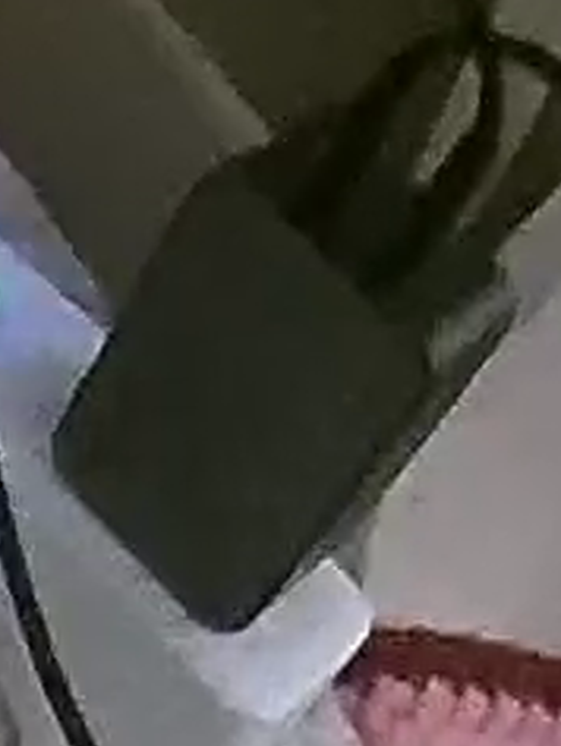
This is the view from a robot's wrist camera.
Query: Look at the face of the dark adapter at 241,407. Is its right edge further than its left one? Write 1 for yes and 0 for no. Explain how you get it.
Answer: Normal (right, down, forward): x=-0.46, y=0.33, z=-0.82
Result: 0
